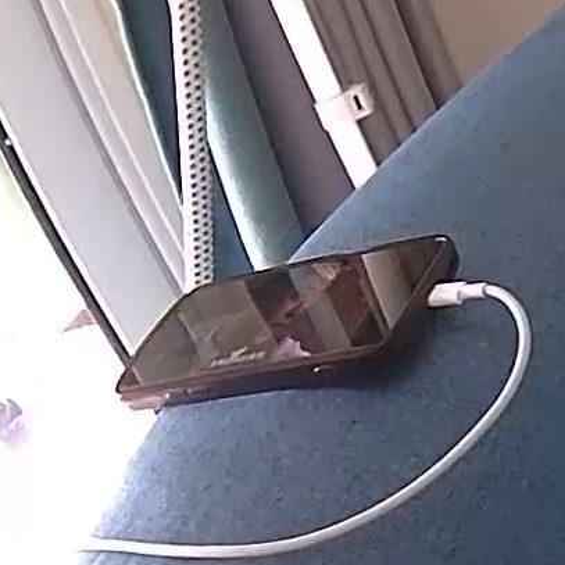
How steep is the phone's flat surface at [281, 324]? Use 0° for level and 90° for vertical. 2 deg
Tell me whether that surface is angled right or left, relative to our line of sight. left
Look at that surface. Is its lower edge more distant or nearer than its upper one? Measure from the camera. nearer
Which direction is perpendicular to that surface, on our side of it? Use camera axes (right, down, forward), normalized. (-0.47, -0.79, -0.40)
